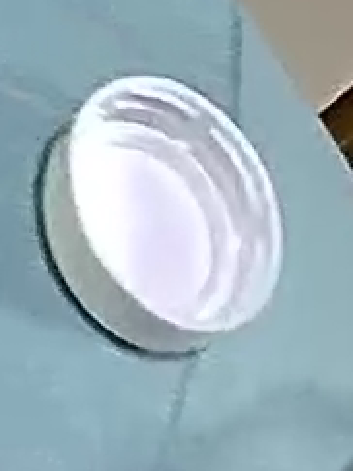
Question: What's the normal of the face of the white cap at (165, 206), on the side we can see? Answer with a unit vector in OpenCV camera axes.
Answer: [0.62, -0.29, -0.72]

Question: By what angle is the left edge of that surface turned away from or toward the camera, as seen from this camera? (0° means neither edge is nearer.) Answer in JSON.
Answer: {"direction": "toward", "degrees": 40}

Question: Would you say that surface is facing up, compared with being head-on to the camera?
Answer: yes

